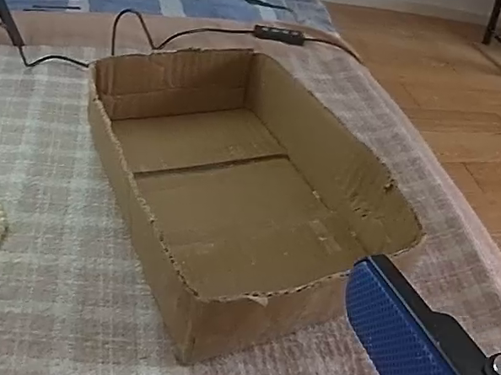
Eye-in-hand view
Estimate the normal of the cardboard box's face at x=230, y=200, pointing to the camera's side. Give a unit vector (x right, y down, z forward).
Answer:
[0.18, -0.76, -0.63]
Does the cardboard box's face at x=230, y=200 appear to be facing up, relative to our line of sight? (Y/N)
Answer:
Y
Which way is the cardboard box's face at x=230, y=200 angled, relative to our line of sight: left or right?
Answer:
right
